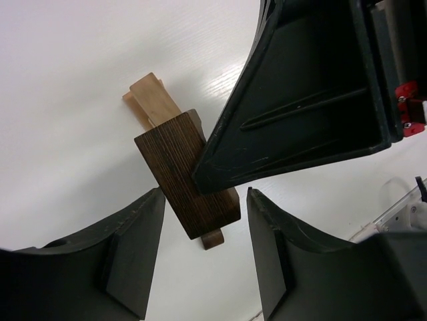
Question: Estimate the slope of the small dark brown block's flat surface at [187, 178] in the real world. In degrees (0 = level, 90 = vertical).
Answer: 17 degrees

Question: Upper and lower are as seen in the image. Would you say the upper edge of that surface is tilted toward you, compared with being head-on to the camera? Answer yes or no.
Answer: yes

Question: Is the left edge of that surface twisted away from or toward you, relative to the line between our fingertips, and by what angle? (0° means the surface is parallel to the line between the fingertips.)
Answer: away from me by 1 degree

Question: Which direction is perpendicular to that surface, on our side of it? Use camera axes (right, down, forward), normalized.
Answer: x=-0.02, y=0.20, z=-0.98

